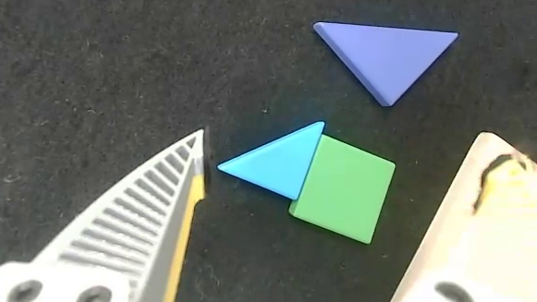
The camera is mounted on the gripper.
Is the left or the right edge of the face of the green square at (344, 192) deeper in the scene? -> The right edge.
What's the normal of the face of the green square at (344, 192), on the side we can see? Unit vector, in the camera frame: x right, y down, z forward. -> [0.24, 0.09, -0.97]
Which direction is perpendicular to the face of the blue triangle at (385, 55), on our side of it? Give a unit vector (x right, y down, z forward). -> [0.22, 0.08, -0.97]
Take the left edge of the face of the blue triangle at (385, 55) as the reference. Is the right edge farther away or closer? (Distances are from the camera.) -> Farther away.
